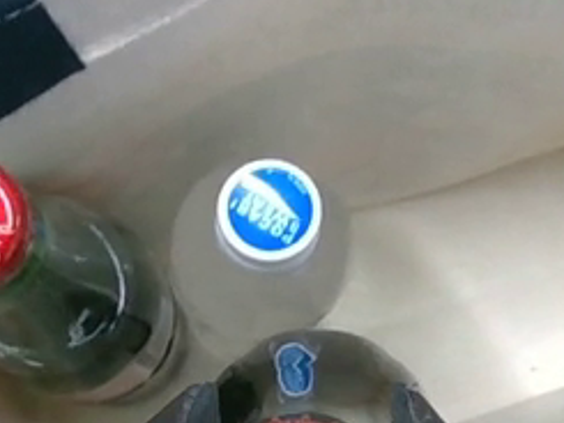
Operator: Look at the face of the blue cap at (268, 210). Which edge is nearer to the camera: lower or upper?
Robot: The lower edge
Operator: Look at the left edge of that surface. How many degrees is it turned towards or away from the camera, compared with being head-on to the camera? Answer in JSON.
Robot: {"direction": "towards", "degrees": 2}
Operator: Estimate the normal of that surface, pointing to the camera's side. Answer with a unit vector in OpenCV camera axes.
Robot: x=0.05, y=-0.22, z=-0.98
